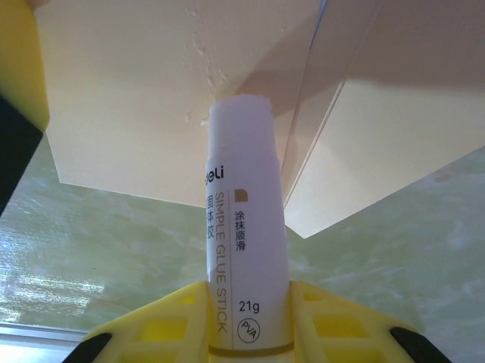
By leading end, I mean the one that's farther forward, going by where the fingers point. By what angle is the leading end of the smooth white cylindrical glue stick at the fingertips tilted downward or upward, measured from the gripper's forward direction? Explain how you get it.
Ends: upper (237, 95); lower (251, 355)
Axis, lower to upper (right, down, forward): x=-0.05, y=-0.95, z=0.31
Fingers: x=0.01, y=-0.42, z=0.91
Result: 47 deg upward
